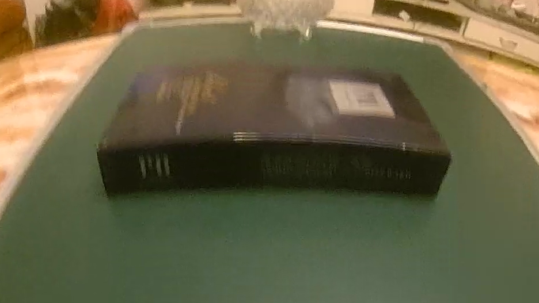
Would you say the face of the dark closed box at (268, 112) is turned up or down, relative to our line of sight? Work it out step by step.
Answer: Normal (right, down, forward): x=0.05, y=-0.83, z=-0.55
Result: up
